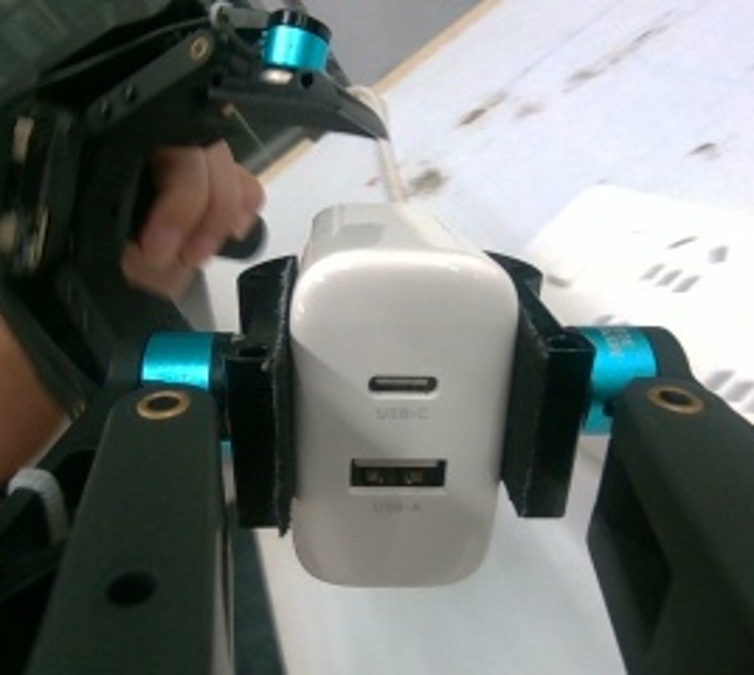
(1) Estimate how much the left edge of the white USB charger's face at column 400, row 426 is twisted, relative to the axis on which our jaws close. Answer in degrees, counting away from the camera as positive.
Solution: 1
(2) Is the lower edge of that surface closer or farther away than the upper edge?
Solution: Farther away.
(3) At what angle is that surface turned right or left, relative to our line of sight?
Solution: Right by 6 deg.
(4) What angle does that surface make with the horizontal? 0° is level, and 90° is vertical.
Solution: 69 deg.
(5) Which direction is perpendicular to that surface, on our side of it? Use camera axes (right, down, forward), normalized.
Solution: (0.05, 0.30, -0.95)
